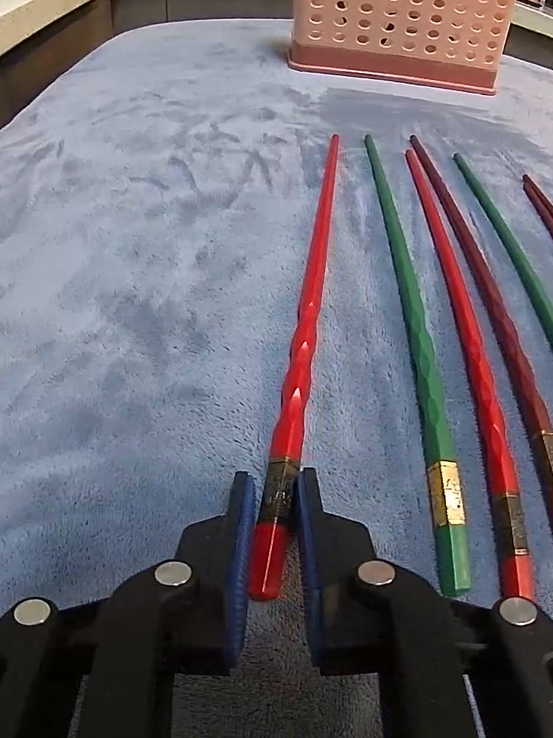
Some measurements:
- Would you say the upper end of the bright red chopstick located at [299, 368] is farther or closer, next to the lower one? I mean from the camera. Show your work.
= Ends: upper [336, 135]; lower [258, 601]
Axis, lower to upper (right, down, forward): x=0.16, y=-0.81, z=0.57
Result: farther
